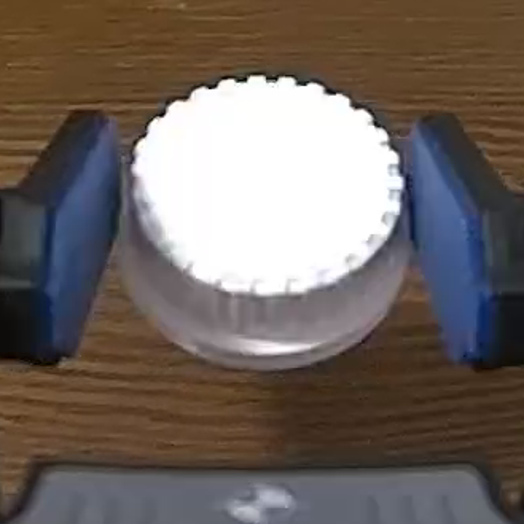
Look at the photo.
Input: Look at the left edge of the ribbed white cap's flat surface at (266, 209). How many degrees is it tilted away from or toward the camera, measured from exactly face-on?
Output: 3° toward
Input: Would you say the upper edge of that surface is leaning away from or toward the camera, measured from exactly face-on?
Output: away
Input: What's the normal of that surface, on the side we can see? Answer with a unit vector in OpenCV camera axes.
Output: x=0.04, y=-0.59, z=-0.80
